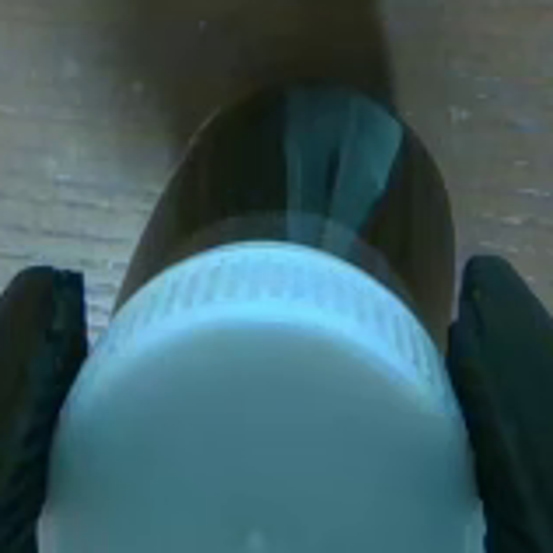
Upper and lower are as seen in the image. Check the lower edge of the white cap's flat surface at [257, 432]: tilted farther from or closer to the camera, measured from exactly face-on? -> farther
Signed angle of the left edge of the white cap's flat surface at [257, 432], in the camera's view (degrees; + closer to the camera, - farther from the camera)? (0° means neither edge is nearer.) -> -1
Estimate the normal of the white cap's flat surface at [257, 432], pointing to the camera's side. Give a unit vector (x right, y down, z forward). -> [0.00, 0.23, -0.97]
